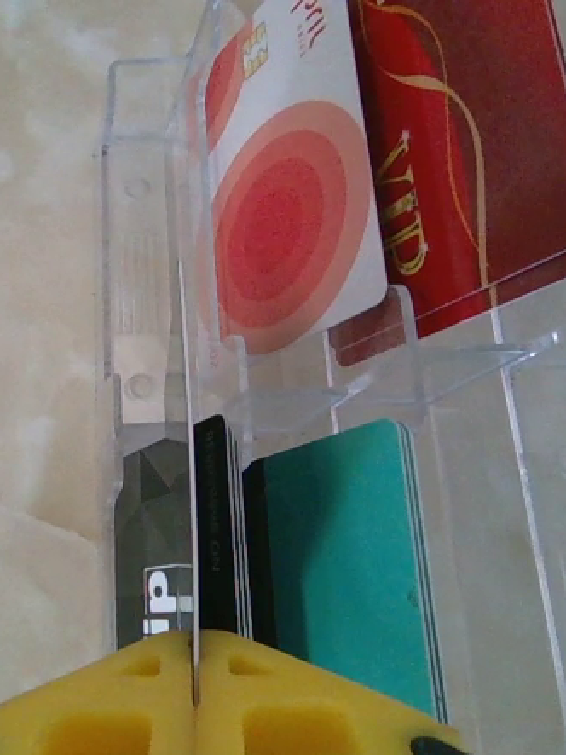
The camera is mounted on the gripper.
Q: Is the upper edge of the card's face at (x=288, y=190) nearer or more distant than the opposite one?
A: More distant.
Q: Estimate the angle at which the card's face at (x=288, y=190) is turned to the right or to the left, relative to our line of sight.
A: 50° to the left.
